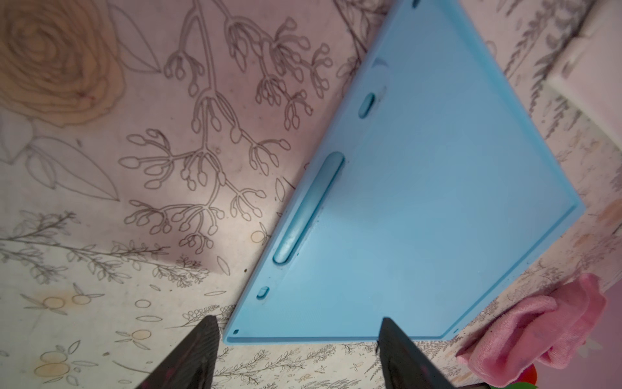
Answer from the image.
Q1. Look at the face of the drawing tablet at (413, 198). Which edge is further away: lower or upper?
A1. The lower edge.

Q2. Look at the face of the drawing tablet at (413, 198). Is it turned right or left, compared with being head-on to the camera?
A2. Right.

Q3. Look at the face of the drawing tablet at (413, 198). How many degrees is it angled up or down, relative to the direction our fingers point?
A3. Down by 4°.

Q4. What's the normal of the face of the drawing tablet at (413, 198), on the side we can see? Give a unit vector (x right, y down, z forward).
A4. [0.33, 0.47, -0.82]

